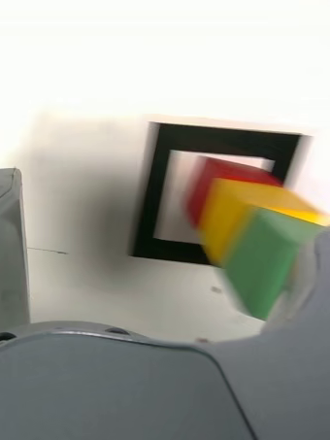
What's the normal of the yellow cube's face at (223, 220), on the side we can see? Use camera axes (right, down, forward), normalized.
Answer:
[-0.94, -0.15, -0.30]
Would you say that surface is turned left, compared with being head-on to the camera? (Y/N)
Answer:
Y
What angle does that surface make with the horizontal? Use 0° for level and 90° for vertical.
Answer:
88°
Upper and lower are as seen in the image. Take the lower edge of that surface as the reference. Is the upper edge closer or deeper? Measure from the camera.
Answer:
deeper
